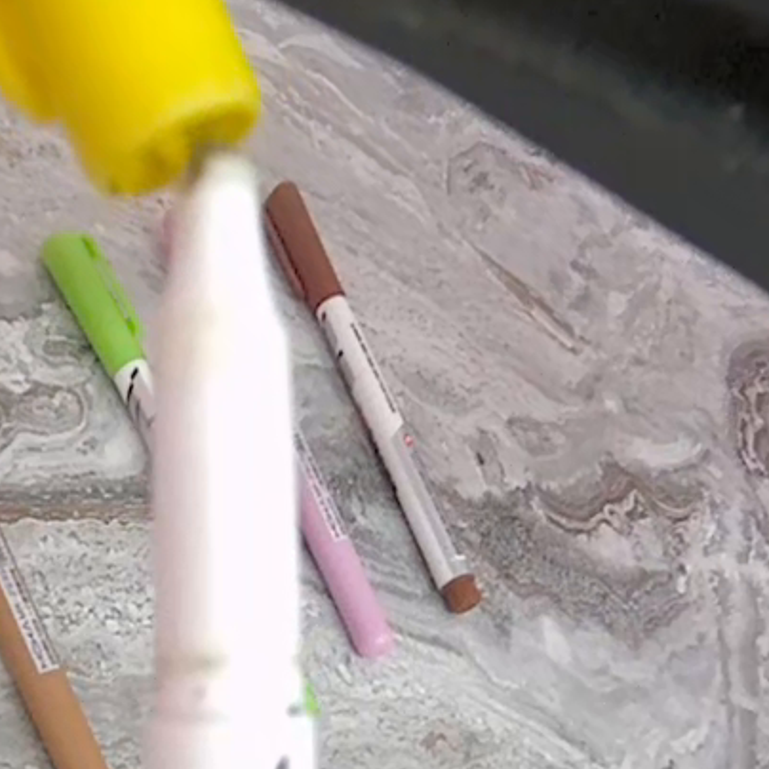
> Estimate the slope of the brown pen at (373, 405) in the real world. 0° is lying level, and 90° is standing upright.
1°
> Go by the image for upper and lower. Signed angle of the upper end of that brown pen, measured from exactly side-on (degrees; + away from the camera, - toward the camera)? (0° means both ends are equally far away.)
25
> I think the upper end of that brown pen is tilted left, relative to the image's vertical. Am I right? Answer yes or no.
Yes
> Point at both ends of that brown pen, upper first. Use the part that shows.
(274, 186) and (467, 613)
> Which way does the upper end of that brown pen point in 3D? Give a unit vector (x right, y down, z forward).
x=-0.41, y=-0.81, z=0.42
